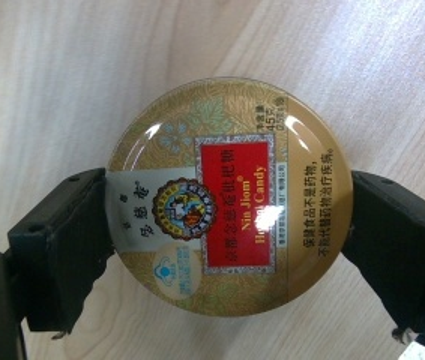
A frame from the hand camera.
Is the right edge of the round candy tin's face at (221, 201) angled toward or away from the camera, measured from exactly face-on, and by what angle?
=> 0°
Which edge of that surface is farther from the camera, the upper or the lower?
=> lower
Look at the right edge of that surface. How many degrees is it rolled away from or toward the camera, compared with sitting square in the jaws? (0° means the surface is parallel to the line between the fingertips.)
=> toward by 4°
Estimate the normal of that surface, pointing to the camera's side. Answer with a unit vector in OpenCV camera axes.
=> x=-0.02, y=0.23, z=-0.97
